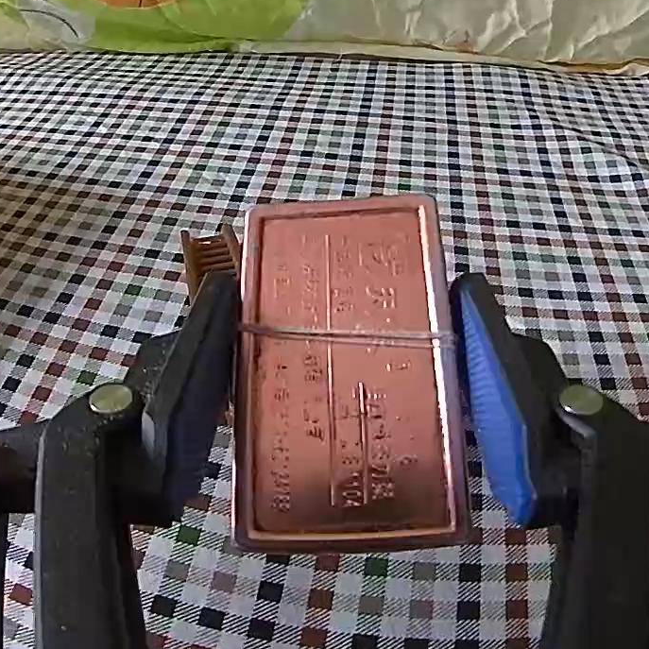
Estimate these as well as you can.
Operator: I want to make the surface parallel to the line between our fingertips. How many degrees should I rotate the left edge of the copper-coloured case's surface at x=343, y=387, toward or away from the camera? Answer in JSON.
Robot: {"turn": "toward", "degrees": 4}
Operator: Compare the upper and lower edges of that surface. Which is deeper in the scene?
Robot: The upper edge
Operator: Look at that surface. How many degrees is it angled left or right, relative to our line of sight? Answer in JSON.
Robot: {"direction": "left", "degrees": 4}
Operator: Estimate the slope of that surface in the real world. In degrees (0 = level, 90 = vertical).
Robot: 21 deg
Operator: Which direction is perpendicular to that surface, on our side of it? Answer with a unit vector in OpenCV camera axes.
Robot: (-0.09, -0.37, -0.93)
